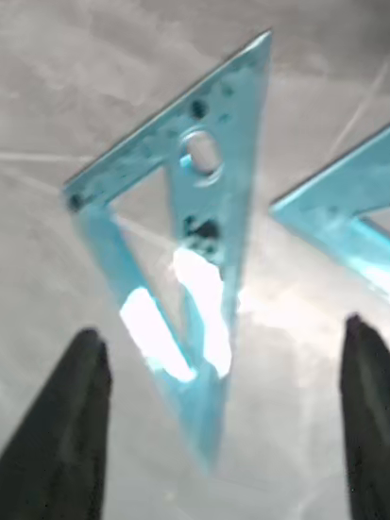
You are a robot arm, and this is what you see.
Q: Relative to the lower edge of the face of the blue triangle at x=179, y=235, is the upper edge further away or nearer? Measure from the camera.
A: Nearer
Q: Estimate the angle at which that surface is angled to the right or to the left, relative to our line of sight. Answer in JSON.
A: {"direction": "left", "degrees": 30}
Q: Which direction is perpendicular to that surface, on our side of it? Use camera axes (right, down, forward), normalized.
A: x=-0.45, y=0.39, z=-0.80
